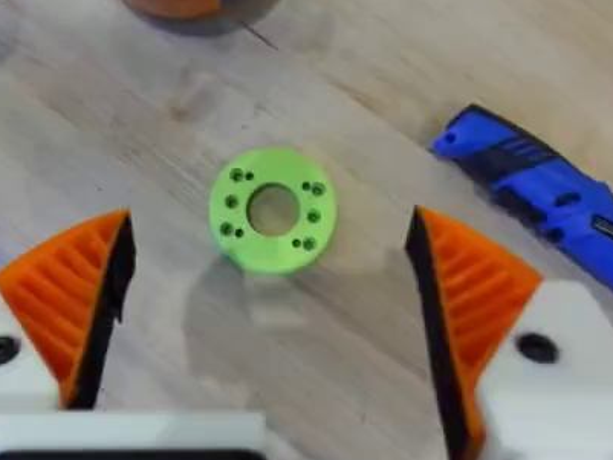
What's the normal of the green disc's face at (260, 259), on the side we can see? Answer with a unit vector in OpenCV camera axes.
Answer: x=0.07, y=-0.10, z=-0.99
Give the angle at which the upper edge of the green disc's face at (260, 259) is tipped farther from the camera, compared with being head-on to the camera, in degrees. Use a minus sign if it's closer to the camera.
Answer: 3
